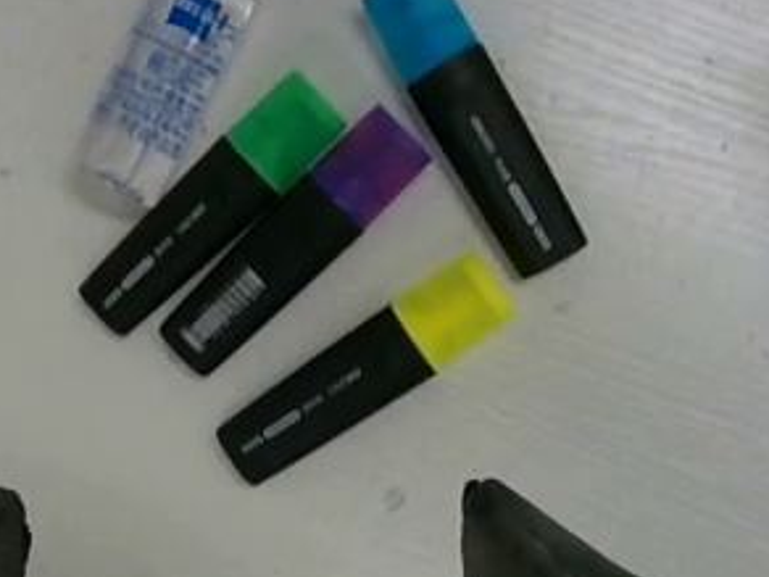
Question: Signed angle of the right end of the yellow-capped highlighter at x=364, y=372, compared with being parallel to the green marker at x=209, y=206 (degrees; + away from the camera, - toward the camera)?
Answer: -1

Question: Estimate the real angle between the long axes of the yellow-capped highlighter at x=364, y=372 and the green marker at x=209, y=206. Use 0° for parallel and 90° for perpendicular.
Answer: 8°

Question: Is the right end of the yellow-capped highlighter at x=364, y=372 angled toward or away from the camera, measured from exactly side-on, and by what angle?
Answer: 8° toward

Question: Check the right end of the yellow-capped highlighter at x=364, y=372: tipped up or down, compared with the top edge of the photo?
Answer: up

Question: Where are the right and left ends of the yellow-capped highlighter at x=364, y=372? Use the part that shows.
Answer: x=499, y=280 and x=232, y=462

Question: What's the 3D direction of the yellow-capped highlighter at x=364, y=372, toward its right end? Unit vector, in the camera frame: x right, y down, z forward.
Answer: x=0.82, y=-0.57, z=-0.07

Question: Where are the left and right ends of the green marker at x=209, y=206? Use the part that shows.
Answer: x=98, y=314 and x=322, y=97

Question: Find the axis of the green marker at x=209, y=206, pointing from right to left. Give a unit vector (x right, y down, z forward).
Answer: x=-0.74, y=0.67, z=0.05

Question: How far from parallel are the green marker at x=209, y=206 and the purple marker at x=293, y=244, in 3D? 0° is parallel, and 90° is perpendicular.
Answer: 1°

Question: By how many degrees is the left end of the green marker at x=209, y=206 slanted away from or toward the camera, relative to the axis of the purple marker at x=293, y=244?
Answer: 0°

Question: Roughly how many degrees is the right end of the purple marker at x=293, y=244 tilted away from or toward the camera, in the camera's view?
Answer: 5° toward

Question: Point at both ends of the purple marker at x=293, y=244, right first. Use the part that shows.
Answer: x=409, y=130 and x=179, y=356

